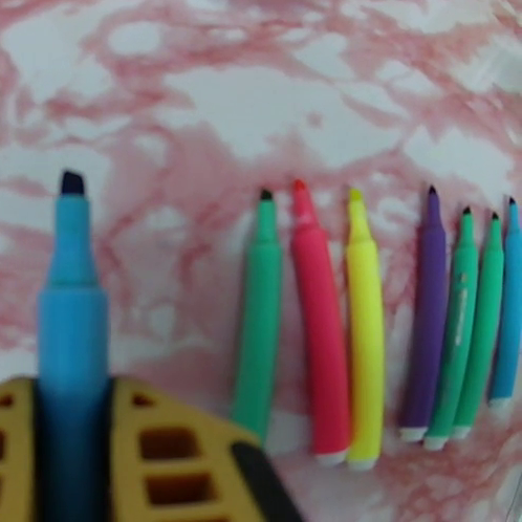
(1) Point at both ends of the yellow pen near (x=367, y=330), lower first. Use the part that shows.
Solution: (x=362, y=469) and (x=351, y=189)
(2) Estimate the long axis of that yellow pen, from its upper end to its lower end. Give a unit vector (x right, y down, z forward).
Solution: (0.08, 0.96, -0.27)
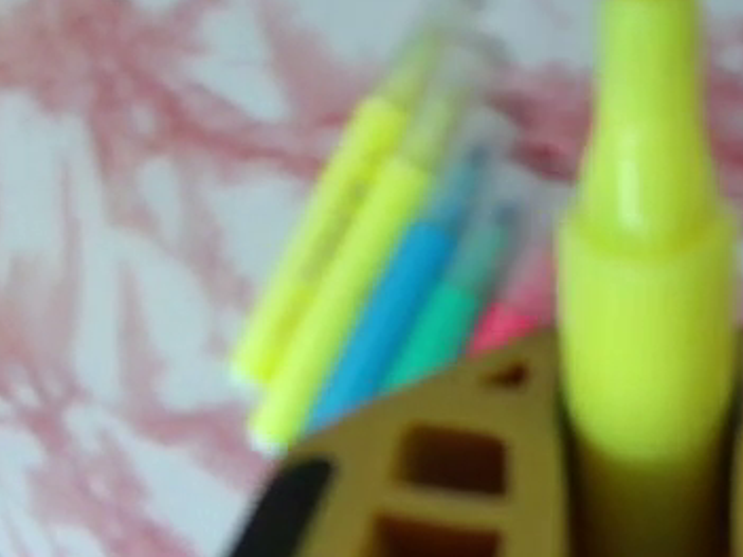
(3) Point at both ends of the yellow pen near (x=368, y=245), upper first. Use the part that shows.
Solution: (x=481, y=36) and (x=265, y=449)
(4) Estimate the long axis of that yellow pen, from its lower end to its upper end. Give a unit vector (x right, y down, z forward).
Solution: (0.47, -0.87, -0.14)
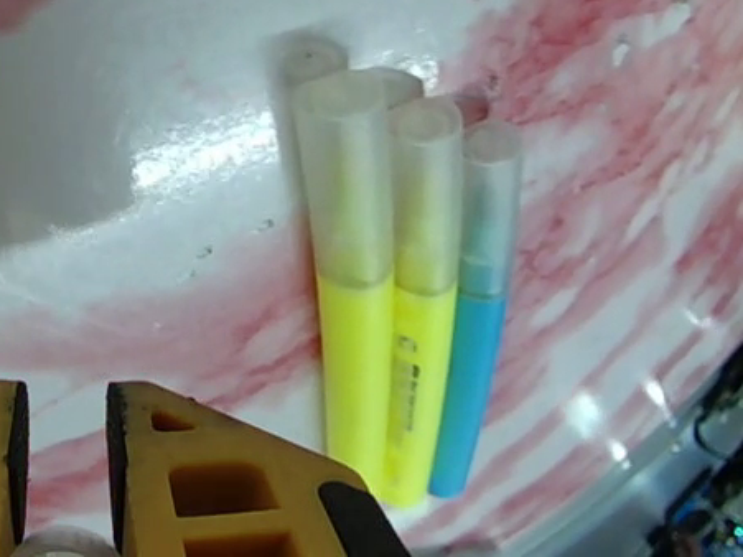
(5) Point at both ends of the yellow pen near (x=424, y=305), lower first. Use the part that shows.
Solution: (x=401, y=506) and (x=424, y=98)
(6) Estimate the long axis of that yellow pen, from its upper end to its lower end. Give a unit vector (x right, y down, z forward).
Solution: (0.05, 0.71, 0.70)
